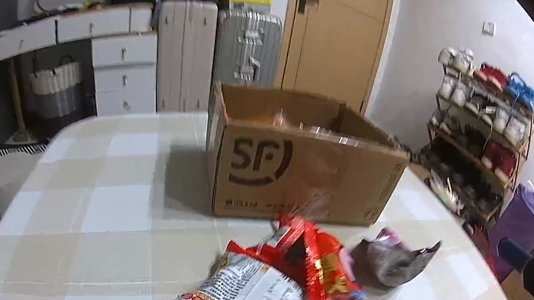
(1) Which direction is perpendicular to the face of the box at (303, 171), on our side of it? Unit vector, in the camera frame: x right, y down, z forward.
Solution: (0.18, 0.46, -0.87)
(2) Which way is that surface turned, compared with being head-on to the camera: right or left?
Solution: right
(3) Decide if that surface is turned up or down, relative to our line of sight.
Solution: down
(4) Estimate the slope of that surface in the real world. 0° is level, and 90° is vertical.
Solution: 89°
